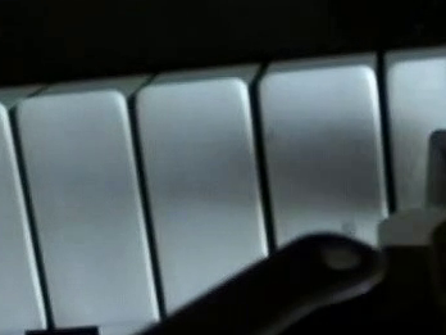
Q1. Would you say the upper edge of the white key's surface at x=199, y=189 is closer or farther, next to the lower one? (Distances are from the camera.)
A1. closer

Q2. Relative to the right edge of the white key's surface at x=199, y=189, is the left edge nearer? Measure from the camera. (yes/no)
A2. no

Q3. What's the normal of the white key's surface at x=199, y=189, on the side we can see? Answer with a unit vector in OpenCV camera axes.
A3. [-0.15, 0.29, -0.94]

